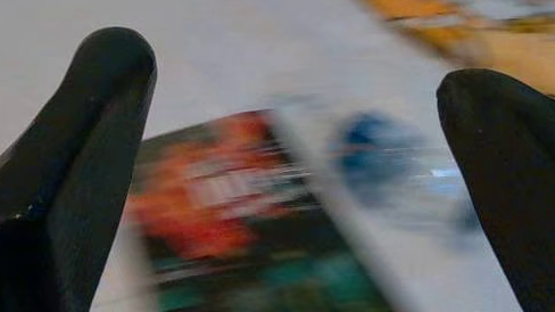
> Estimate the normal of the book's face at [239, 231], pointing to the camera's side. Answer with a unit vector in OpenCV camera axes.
(0.13, -0.68, -0.72)
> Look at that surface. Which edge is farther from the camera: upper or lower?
upper
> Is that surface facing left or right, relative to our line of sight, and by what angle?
right by 5°
